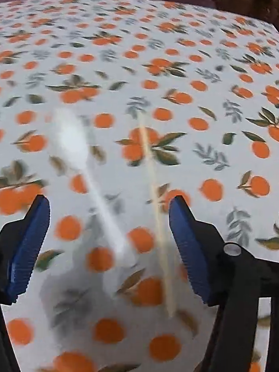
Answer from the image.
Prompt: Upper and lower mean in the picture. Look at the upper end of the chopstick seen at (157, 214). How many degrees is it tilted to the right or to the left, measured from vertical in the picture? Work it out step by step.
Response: Ends: upper (139, 111); lower (171, 317)
Result: Left by 9°

